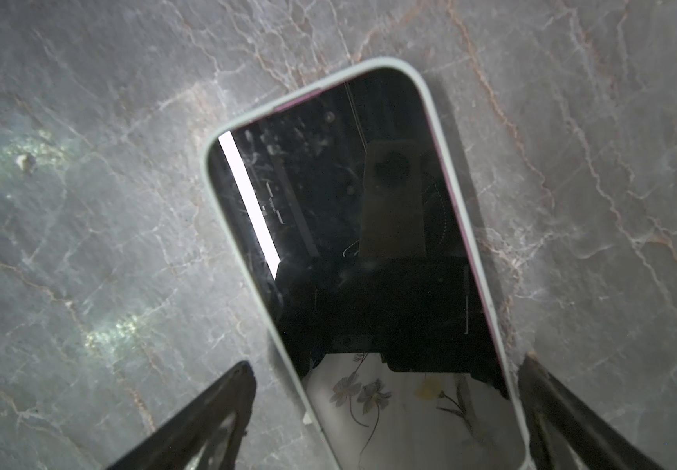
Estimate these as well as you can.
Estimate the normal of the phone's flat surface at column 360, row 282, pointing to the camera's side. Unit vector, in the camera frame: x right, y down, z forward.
x=-0.18, y=0.27, z=-0.95
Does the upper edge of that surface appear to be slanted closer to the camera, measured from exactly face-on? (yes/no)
Yes.
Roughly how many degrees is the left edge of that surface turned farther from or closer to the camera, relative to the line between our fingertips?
2 degrees farther.
